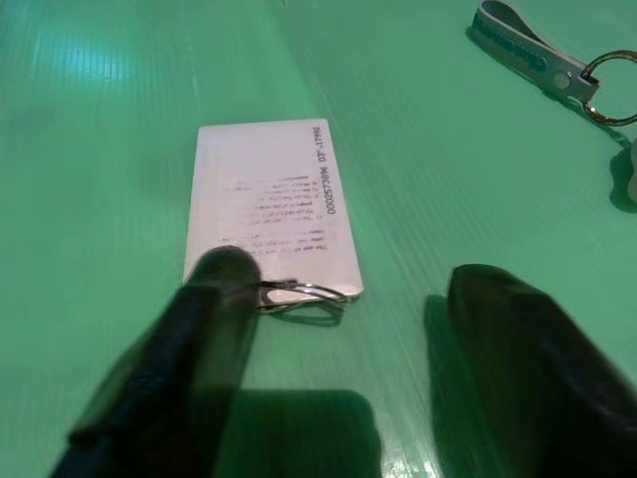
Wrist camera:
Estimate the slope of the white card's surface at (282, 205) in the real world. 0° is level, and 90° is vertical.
3 deg

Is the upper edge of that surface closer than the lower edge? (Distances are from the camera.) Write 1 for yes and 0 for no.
0

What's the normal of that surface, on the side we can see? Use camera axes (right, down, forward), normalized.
[0.04, -0.59, -0.81]

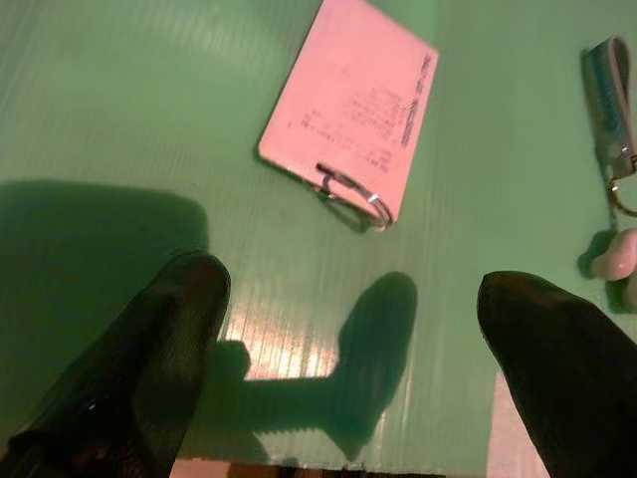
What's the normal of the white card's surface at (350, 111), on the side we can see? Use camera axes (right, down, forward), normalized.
[0.40, -0.18, -0.90]

